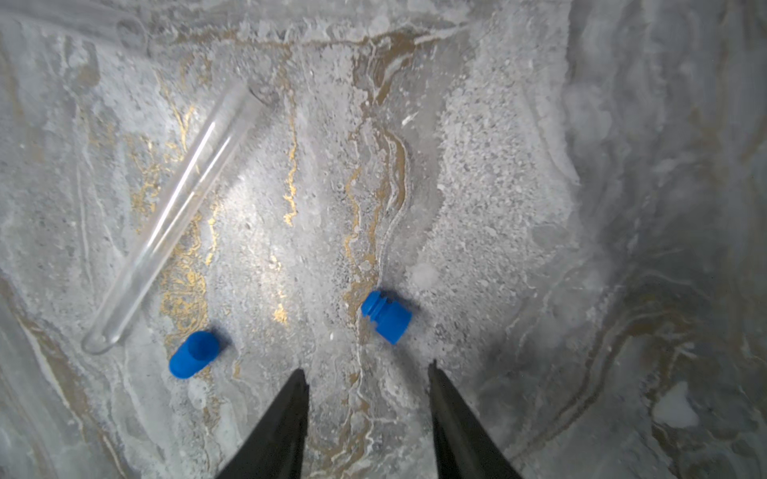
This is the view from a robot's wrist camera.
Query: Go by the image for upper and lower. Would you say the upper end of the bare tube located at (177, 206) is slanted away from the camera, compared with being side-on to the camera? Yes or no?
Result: No.
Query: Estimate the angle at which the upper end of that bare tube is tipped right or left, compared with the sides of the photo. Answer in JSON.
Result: {"direction": "right", "degrees": 30}
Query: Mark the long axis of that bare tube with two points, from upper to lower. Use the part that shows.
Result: (247, 86) and (91, 353)
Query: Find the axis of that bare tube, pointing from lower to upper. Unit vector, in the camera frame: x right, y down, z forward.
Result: [0.61, -0.78, -0.14]
